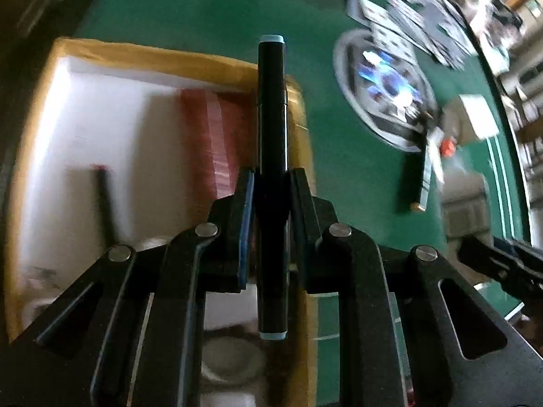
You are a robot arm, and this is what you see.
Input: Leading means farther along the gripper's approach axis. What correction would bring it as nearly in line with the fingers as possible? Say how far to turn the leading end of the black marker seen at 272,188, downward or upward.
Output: Turn it 58 degrees down
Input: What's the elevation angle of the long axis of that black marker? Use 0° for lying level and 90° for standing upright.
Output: 11 degrees
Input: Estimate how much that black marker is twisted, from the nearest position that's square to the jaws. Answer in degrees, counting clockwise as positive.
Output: 0
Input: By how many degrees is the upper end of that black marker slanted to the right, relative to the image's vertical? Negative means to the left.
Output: 0
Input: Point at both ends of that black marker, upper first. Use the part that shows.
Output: 272,35 and 272,339
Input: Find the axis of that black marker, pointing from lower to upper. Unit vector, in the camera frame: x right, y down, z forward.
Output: (0.00, -1.00, -0.03)
